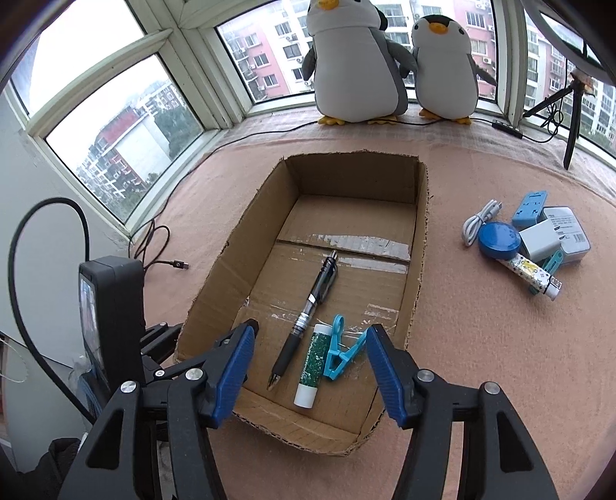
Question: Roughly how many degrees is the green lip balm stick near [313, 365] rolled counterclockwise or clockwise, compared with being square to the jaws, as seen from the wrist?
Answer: 18° clockwise

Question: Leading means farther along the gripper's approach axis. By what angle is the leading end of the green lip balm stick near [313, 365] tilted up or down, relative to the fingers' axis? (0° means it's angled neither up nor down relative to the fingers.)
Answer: 52° up

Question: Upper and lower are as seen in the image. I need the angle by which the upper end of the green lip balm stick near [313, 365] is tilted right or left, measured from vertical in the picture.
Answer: 15° right

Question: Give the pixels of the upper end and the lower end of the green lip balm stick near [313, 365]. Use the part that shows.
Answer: [324, 323] and [301, 407]

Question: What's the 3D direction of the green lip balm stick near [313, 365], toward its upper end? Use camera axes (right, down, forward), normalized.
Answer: (0.25, -0.86, 0.44)

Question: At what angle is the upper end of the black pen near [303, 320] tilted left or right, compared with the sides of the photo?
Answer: 27° right

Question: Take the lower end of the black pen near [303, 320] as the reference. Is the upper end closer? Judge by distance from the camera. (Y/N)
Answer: N

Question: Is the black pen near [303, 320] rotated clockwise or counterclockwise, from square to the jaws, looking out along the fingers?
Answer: clockwise

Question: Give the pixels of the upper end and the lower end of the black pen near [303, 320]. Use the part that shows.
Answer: [337, 252] and [269, 387]

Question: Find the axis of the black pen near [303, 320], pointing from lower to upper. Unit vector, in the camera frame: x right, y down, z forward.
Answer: (0.42, -0.76, 0.49)

